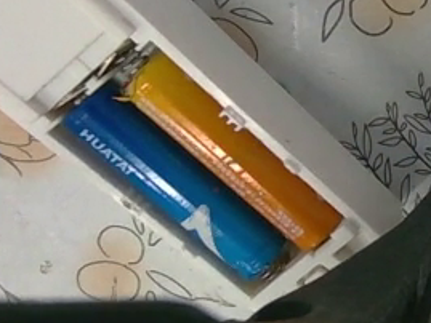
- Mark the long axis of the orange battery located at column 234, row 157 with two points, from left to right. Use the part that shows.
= column 136, row 69 and column 326, row 238
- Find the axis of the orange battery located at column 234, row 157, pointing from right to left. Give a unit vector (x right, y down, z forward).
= x=-0.71, y=-0.69, z=-0.15
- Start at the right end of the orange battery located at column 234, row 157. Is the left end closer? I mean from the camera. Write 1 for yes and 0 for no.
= 1
